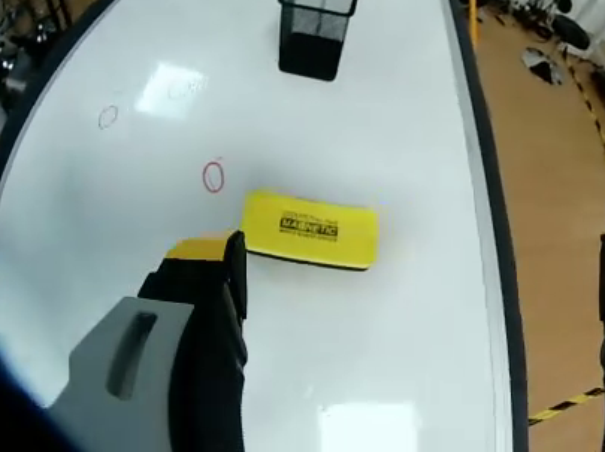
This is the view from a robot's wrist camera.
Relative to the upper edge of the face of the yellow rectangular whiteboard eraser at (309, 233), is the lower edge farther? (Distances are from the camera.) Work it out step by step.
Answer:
Normal (right, down, forward): x=-0.01, y=-0.26, z=-0.97
Result: nope
